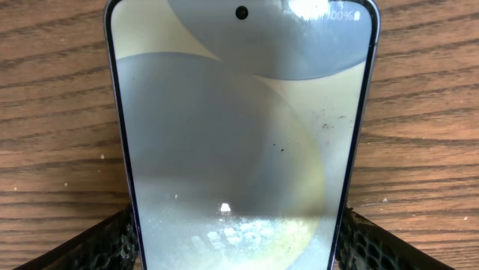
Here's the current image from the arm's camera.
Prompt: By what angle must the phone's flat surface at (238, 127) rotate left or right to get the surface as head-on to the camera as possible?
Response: 0 degrees

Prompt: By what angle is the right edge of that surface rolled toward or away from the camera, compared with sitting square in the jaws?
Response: 0 degrees

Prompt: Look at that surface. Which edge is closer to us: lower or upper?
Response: Upper

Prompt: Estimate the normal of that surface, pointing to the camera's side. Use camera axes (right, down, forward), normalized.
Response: x=0.00, y=0.32, z=-0.95

